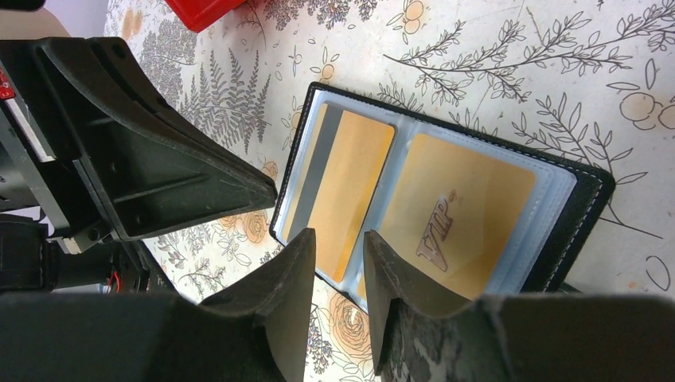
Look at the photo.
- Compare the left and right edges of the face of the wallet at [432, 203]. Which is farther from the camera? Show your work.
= Normal (right, down, forward): [-0.65, -0.05, -0.76]
Result: left
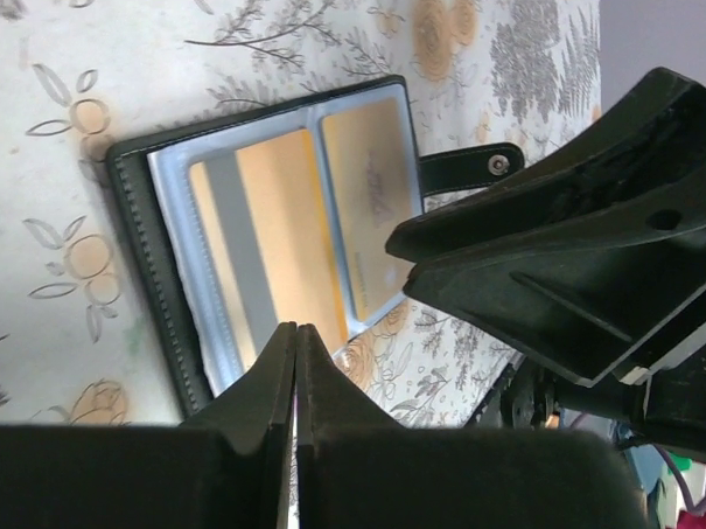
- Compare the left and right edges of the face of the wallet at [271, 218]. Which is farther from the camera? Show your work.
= Normal (right, down, forward): [0.82, 0.03, -0.57]
Result: right
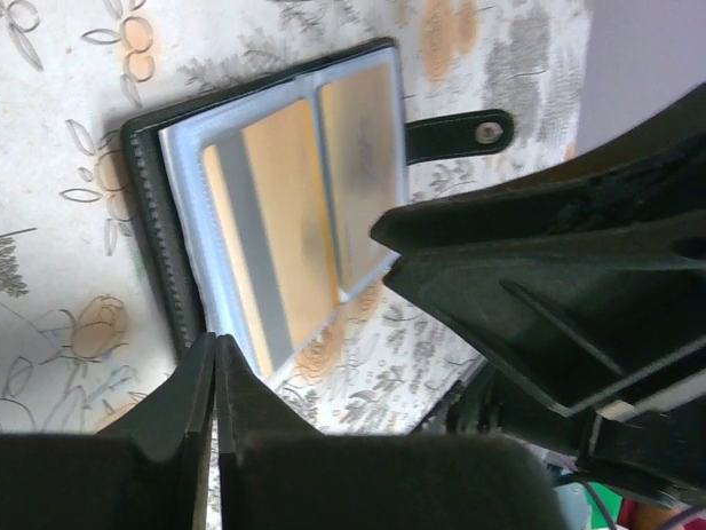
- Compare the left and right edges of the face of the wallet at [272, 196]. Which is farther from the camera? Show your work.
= Normal (right, down, forward): [0.86, 0.12, -0.49]
Result: right
